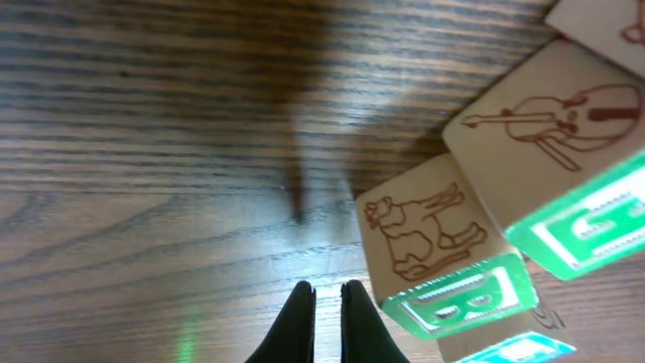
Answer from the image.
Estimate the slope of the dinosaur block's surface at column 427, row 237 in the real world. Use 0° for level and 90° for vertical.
89°

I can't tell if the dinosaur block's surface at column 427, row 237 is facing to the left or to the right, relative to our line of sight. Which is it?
Left

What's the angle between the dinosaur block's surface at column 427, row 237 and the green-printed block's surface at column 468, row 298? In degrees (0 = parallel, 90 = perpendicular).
83°

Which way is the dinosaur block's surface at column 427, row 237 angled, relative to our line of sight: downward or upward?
Up

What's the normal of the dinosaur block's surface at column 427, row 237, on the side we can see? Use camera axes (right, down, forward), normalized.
[-0.55, -0.56, -0.61]

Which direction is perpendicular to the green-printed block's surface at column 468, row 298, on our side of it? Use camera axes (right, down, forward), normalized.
[0.04, 0.61, -0.79]

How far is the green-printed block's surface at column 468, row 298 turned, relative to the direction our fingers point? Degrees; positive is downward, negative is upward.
12

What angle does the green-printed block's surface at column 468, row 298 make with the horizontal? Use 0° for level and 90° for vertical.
6°

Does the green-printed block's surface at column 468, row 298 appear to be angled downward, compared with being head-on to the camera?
Yep

